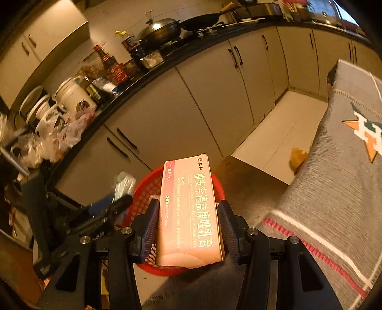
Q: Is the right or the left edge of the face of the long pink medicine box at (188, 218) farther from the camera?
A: Left.
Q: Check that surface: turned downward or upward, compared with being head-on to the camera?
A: Up.
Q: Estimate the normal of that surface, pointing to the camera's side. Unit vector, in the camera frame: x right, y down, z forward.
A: (-0.16, -0.72, -0.67)
